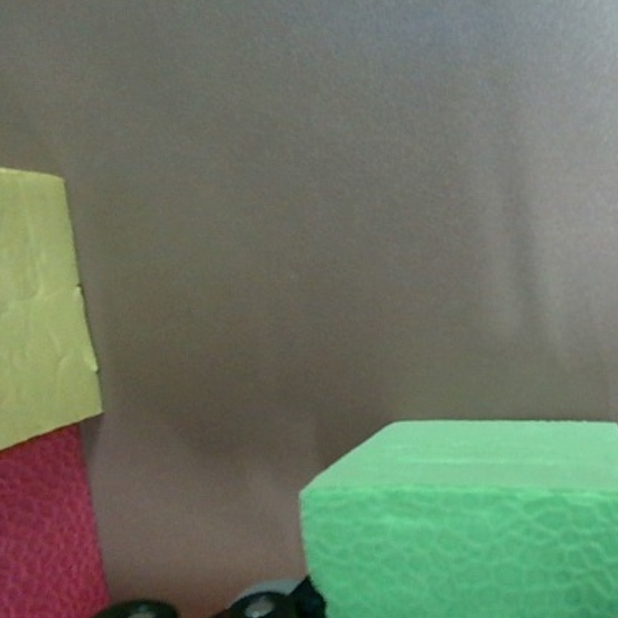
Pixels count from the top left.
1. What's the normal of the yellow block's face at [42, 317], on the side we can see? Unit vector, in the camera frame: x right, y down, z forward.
[0.94, -0.08, -0.35]
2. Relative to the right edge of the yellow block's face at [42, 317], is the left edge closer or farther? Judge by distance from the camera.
closer
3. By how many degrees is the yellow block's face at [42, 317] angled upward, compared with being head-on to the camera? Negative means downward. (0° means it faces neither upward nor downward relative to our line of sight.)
7
